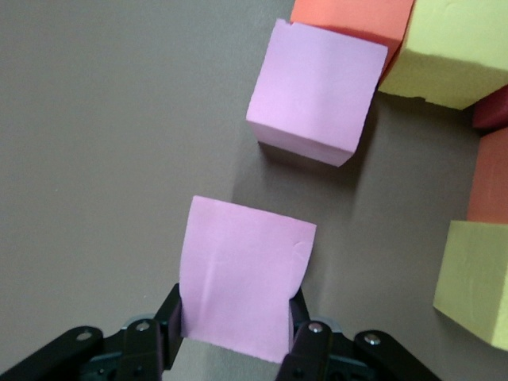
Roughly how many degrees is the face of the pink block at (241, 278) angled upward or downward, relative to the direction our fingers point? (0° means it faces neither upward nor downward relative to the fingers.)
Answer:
10° up
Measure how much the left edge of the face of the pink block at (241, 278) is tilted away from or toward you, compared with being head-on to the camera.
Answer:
5° away
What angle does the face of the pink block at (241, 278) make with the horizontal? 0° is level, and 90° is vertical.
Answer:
6°
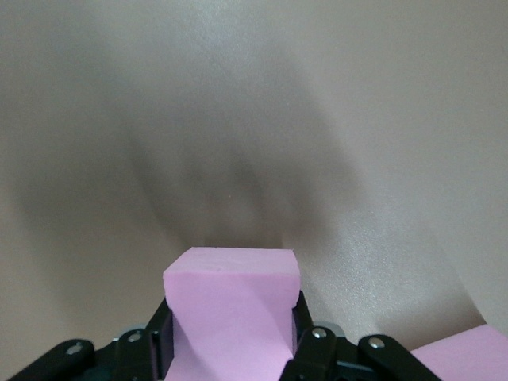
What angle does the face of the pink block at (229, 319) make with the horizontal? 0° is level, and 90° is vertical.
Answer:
10°
